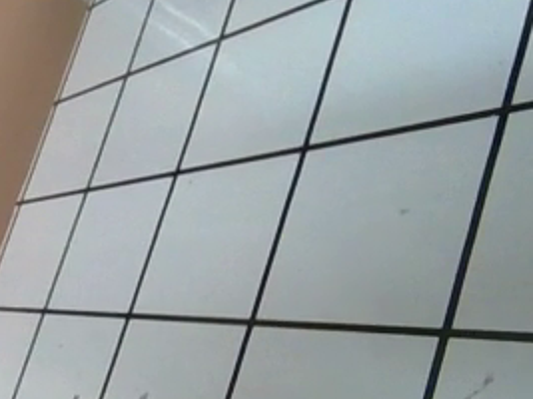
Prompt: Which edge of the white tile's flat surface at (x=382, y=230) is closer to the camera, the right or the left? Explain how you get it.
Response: Normal (right, down, forward): [-0.65, -0.43, -0.63]
Result: The right edge

